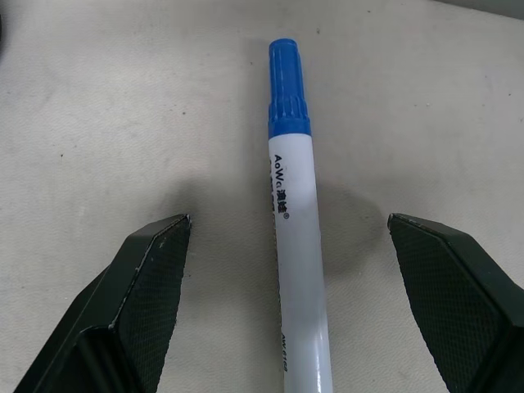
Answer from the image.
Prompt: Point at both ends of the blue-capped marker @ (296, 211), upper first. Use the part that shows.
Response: (284, 38) and (308, 392)

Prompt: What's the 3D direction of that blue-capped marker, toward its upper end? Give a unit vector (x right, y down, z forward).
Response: x=-0.05, y=-0.98, z=0.17

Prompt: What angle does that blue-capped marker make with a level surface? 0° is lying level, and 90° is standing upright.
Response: 0°

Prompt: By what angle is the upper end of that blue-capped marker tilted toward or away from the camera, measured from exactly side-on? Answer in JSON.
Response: {"direction": "away", "degrees": 9}

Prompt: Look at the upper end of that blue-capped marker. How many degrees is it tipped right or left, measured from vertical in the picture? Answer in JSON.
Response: {"direction": "left", "degrees": 4}

